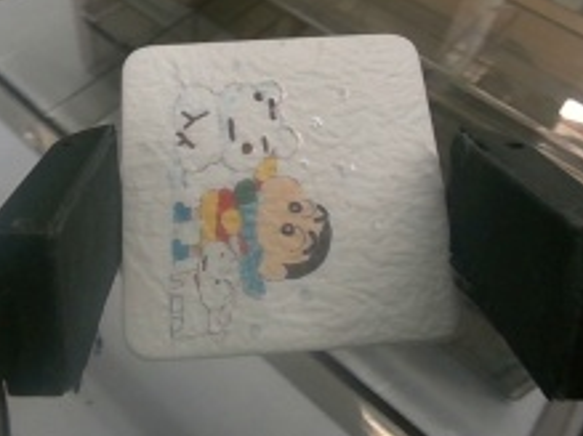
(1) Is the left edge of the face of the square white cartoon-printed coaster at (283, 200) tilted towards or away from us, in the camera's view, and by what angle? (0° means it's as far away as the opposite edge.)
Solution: towards us by 4 degrees
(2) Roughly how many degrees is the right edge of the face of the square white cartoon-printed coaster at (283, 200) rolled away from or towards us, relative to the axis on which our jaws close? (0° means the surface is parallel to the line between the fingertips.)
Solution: towards us by 1 degree
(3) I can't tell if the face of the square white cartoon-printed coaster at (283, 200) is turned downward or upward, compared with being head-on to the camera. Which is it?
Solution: upward
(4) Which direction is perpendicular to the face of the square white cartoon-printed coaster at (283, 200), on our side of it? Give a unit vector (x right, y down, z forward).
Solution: x=0.08, y=-0.19, z=-0.98
